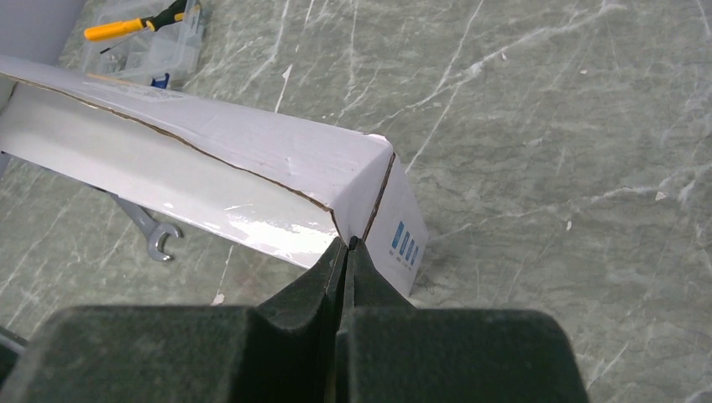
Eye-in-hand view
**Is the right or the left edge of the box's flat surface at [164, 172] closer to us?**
the right edge

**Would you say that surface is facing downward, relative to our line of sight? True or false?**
false

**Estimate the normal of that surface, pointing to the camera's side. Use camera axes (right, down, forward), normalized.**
[-0.28, -0.26, -0.93]

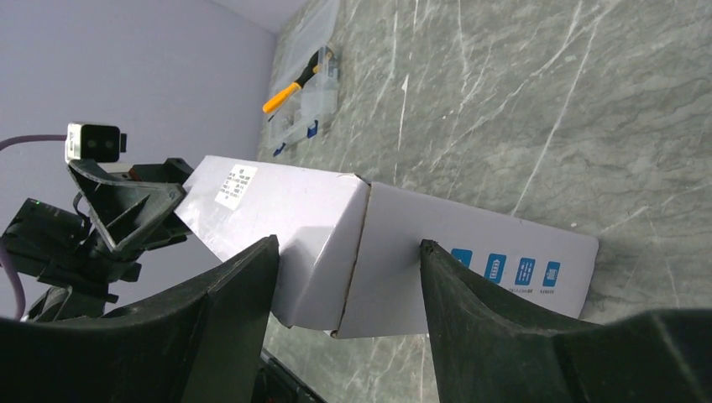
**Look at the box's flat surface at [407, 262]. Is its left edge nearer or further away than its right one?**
nearer

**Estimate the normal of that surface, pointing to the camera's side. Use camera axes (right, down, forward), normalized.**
[0.54, 0.17, -0.82]

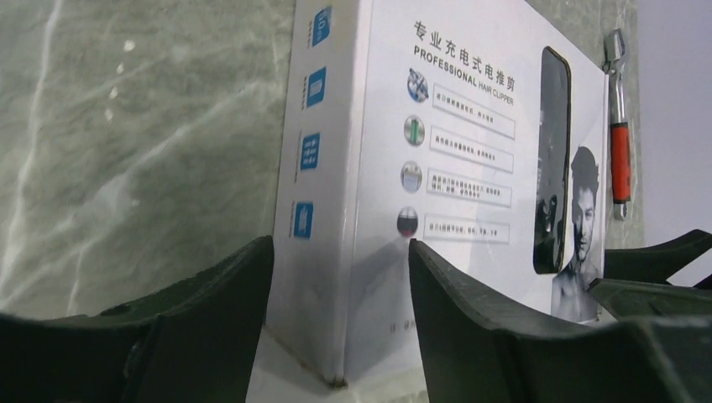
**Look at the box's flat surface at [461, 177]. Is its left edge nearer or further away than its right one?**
nearer

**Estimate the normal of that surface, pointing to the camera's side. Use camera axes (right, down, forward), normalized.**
[0.62, 0.00, -0.79]

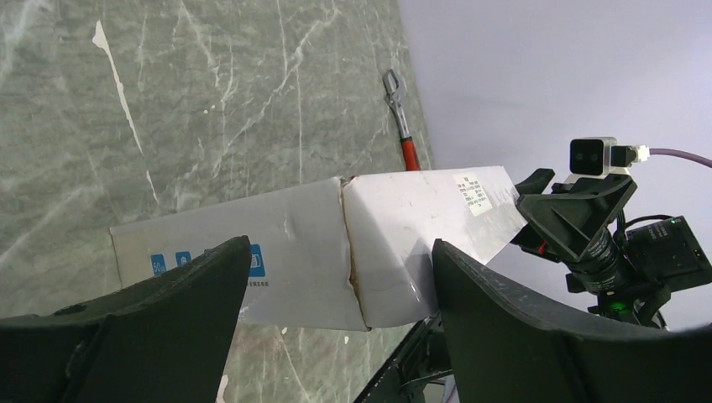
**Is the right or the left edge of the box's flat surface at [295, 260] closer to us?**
the right edge

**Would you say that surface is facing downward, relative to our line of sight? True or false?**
true

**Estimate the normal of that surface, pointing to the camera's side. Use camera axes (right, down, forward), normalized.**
[-0.56, 0.11, -0.82]

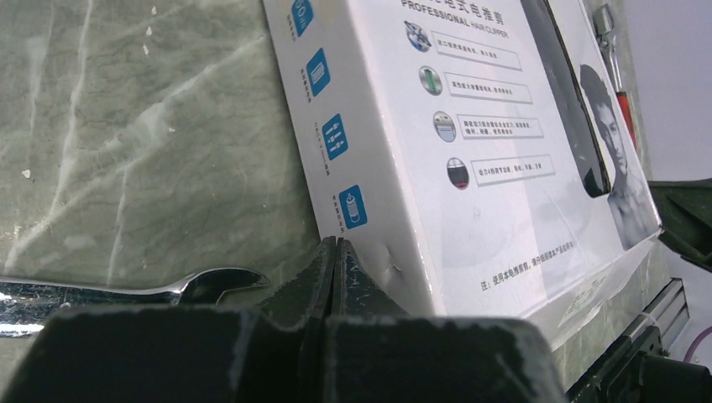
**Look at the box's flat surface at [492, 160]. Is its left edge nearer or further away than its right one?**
nearer

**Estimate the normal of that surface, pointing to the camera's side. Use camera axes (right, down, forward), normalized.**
[0.55, -0.24, -0.80]

